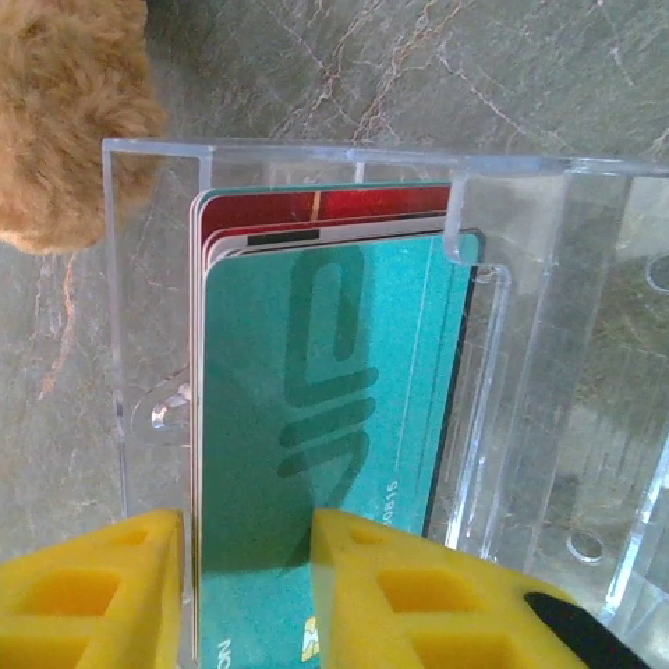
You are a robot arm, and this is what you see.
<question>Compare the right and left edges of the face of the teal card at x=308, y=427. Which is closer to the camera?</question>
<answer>The left edge.</answer>
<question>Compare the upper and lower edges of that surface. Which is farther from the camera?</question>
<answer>The lower edge.</answer>
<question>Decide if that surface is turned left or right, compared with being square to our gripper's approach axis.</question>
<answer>Right.</answer>
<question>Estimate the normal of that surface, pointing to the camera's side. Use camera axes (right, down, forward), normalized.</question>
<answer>(0.64, 0.27, -0.72)</answer>
